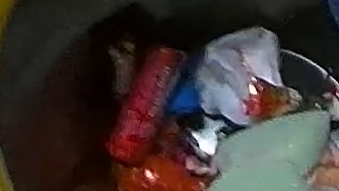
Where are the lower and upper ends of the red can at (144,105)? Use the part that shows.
(121,162) and (166,47)
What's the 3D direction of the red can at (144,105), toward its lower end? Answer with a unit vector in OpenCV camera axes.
(-0.32, 0.94, 0.12)
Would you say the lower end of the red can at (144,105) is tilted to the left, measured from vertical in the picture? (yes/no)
Yes
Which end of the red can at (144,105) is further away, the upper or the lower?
The lower end
